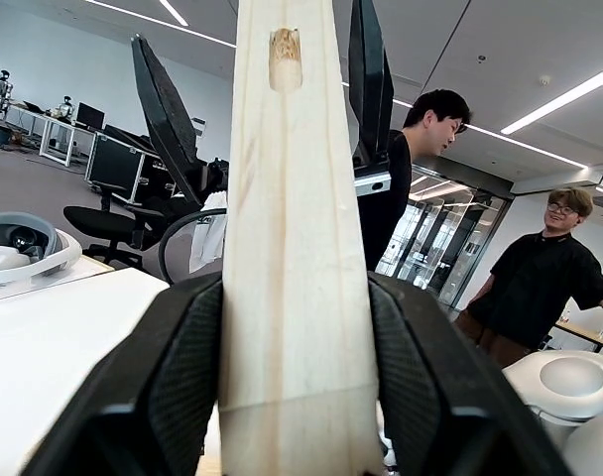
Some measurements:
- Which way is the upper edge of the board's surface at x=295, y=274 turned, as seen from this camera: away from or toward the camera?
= Away
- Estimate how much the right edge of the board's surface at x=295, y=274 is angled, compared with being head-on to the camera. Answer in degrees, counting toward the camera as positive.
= 1
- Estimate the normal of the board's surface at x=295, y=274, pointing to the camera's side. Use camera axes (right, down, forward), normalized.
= [0.00, -0.42, -0.91]
